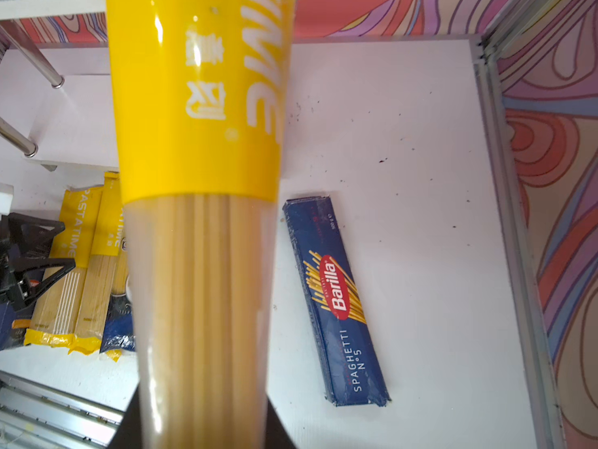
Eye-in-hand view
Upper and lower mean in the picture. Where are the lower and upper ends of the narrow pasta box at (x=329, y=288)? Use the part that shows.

(x=361, y=406) and (x=304, y=196)

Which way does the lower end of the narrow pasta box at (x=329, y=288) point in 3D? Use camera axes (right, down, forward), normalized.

x=0.23, y=0.94, z=-0.24

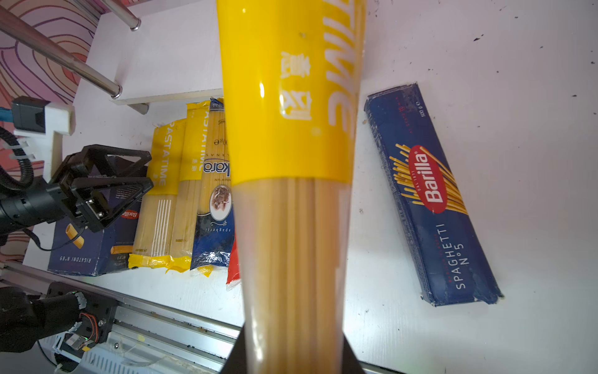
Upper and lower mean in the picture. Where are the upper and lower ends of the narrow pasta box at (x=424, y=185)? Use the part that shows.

(x=389, y=85) and (x=465, y=304)

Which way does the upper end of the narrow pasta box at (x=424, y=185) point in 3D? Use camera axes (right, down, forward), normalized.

x=-0.19, y=-0.95, z=0.26

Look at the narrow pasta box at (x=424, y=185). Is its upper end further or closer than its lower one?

Further

